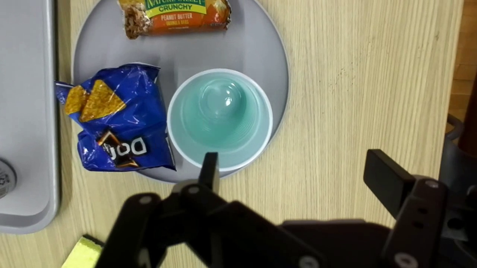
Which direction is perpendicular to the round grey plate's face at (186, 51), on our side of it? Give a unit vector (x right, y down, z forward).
(0.03, 0.28, -0.96)
